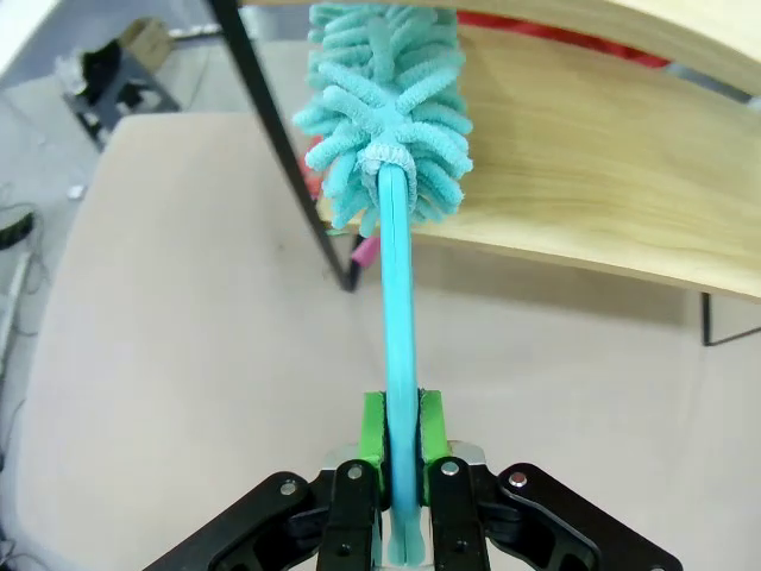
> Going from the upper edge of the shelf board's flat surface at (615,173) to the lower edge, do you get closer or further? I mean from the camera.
Closer
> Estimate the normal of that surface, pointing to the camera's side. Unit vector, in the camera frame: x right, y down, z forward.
(-0.07, -0.27, -0.96)
